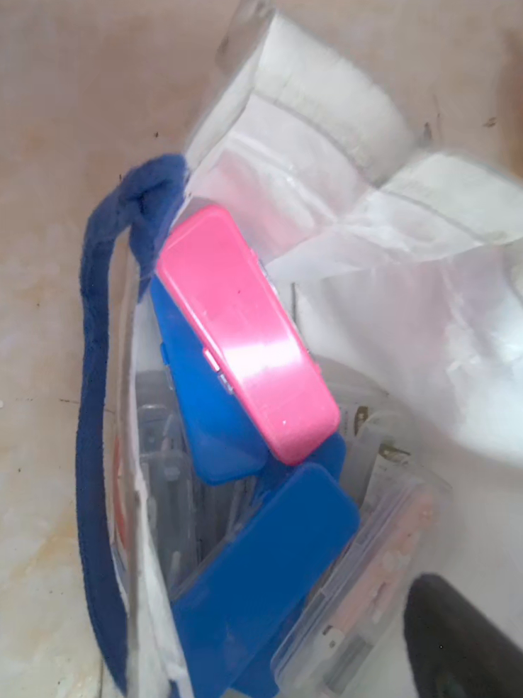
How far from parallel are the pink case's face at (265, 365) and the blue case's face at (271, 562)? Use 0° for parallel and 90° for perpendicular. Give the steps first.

Normal (right, down, forward): (0.23, 0.26, -0.94)
Other normal: (0.23, -0.20, -0.95)
Result: 27 degrees.

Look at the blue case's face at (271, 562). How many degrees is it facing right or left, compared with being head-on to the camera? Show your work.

Normal (right, down, forward): (0.23, -0.20, -0.95)
Result: Right by 14 degrees.

